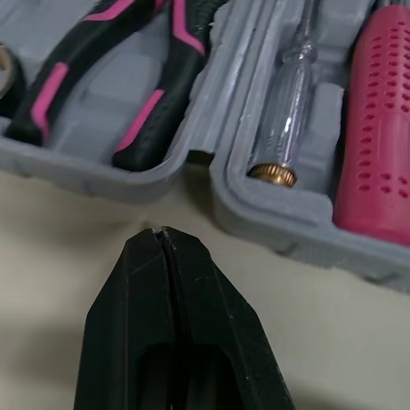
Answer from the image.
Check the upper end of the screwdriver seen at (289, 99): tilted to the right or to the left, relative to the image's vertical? to the right
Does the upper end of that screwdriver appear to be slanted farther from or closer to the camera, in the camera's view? farther from the camera
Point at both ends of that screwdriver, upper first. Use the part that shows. (315, 0) and (268, 183)
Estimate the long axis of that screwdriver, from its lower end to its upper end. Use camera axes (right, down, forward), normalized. (0.27, -0.83, 0.49)
